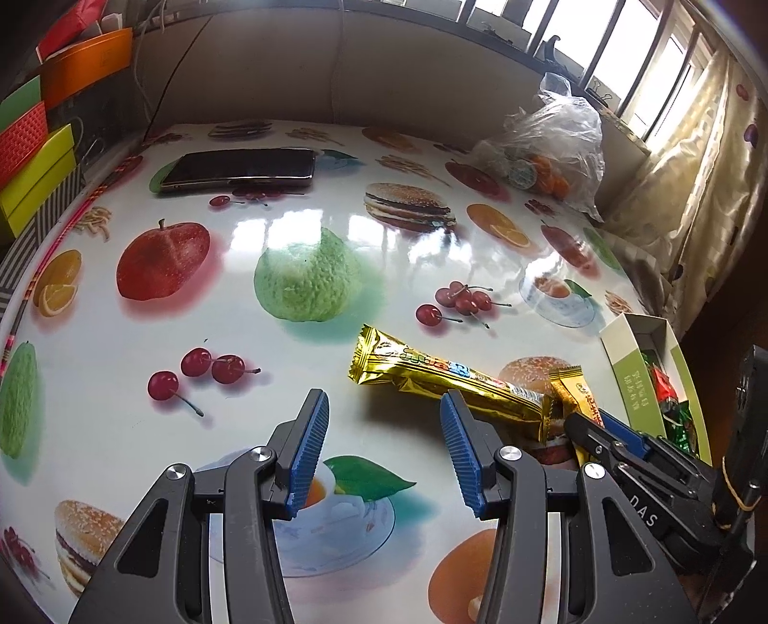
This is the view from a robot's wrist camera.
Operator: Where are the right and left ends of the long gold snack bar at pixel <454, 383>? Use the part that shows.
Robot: <554, 417> and <354, 346>
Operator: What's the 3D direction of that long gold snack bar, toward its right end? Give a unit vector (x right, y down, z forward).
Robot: x=0.93, y=0.37, z=0.05
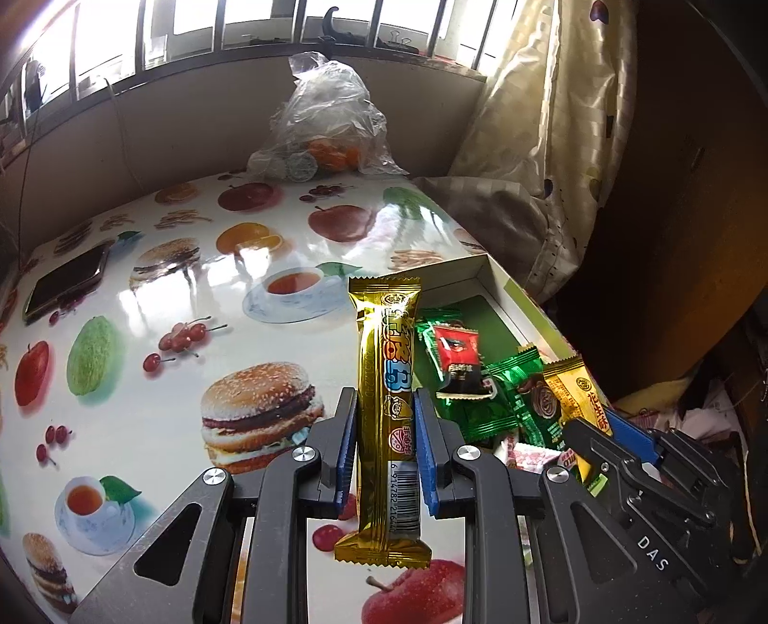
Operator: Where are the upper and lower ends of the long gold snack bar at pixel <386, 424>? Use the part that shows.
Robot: <382, 277> and <389, 569>
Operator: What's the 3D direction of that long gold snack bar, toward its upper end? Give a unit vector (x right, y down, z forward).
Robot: x=-0.03, y=-0.87, z=0.48
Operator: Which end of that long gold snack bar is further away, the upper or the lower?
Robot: The upper end.
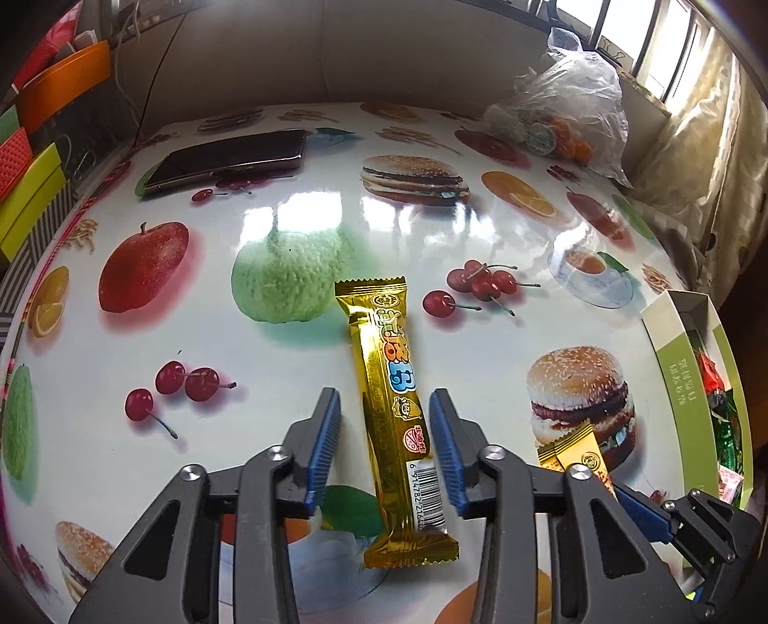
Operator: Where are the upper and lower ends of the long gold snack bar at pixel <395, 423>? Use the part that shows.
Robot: <367, 277> and <424, 566>
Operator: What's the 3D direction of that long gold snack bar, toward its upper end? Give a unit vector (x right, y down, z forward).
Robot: x=-0.18, y=-0.84, z=0.52
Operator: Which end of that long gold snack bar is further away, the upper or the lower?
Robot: The upper end.
